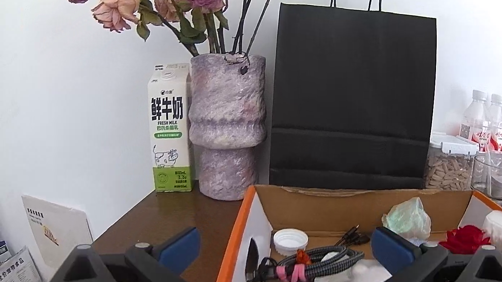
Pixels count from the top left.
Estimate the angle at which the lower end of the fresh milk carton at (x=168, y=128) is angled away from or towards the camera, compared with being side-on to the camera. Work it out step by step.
Ends: lower (x=174, y=193); upper (x=167, y=63)
Axis, upper to lower (right, down, forward): (0.00, 0.98, 0.19)
Result: Away by 8°.
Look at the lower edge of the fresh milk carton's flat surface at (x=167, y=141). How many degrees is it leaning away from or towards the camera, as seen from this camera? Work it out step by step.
Normal (right, down, forward): (0.06, 0.20, -0.98)
Result: Away by 12°.
